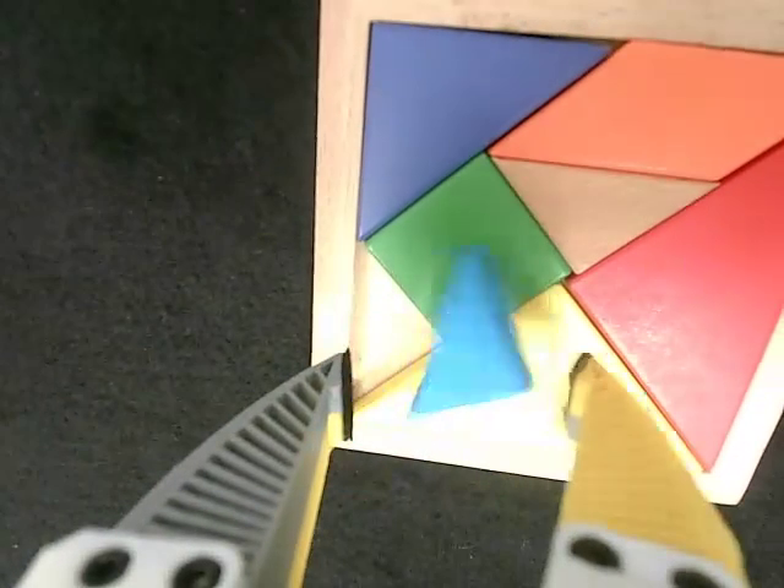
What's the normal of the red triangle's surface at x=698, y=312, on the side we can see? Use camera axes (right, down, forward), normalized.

x=-0.09, y=0.41, z=-0.91

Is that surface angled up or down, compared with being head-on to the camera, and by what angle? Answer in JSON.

{"direction": "down", "degrees": 28}

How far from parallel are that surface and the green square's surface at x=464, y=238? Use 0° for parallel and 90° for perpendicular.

1 degree.

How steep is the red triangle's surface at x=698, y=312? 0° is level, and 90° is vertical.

1 degree.

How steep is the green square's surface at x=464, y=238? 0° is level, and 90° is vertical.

1 degree.

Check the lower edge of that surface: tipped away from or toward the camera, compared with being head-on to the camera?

Away.

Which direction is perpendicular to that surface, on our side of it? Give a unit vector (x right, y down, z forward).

x=-0.09, y=0.42, z=-0.90

